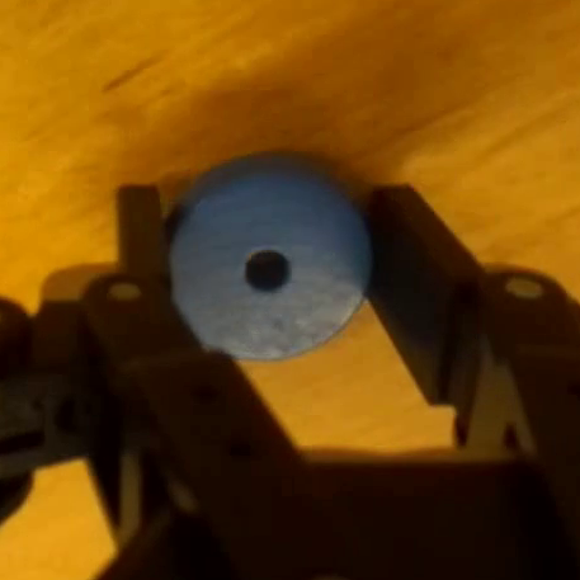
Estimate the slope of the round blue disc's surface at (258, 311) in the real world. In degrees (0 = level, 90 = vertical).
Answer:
3°
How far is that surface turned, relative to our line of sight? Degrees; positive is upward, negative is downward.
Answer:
-26
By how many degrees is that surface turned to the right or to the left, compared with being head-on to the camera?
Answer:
right by 4°
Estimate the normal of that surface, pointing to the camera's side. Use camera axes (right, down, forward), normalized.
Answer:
[0.10, 0.41, -0.91]
